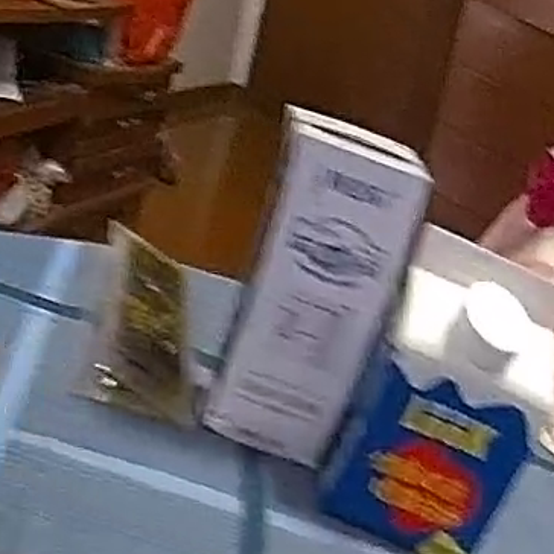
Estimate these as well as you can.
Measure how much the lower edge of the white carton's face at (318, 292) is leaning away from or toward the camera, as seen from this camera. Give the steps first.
Normal (right, down, forward): [0.02, 0.37, -0.93]
Result: away by 23°
